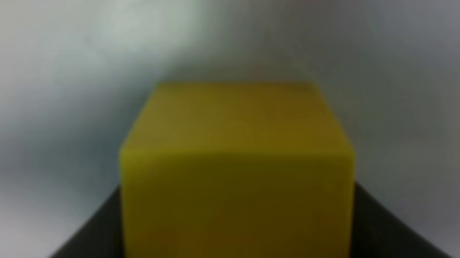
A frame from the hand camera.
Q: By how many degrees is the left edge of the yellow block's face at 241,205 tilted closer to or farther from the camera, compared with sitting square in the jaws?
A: farther by 1°
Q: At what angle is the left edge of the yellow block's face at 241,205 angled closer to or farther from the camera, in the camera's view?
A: closer by 3°
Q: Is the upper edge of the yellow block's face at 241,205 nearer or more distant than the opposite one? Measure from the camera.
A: nearer
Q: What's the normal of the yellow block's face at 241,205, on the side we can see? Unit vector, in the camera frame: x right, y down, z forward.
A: (0.02, 0.35, -0.93)
